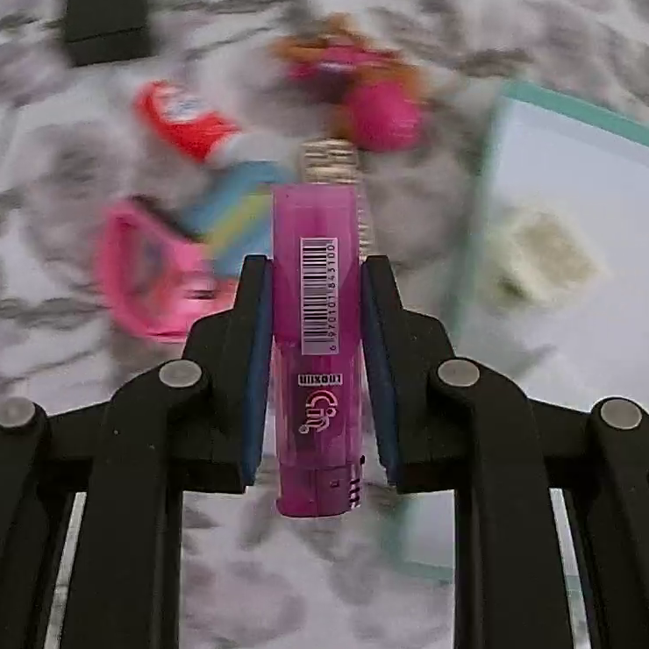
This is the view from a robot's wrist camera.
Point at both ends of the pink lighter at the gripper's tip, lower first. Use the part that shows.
325,516 and 312,183
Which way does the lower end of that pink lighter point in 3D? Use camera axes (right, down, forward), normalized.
(0.04, 0.97, 0.23)
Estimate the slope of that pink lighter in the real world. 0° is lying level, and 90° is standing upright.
21°.
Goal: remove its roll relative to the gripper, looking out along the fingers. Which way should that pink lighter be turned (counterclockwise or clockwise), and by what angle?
Turn it 3° clockwise.
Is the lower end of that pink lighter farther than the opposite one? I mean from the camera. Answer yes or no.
Yes.
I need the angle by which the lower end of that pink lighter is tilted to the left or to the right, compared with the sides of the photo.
2° to the right.
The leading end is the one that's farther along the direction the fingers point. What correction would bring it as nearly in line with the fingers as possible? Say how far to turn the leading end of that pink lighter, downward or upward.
Turn it 68° downward.
